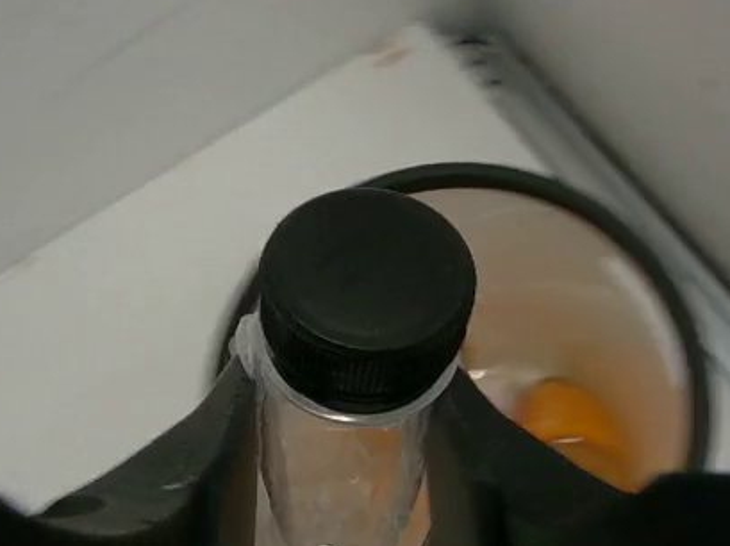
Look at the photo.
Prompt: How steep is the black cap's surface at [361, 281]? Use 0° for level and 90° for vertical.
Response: 19 deg

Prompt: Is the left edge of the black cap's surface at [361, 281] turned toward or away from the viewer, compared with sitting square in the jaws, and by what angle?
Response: 2 deg toward the viewer

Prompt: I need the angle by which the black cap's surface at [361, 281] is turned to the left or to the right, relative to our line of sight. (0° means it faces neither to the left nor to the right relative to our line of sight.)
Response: 3 deg to the right

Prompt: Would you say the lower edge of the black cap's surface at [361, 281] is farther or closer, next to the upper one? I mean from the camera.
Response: closer

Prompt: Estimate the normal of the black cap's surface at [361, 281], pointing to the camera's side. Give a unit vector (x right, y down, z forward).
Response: x=0.04, y=-0.57, z=-0.82

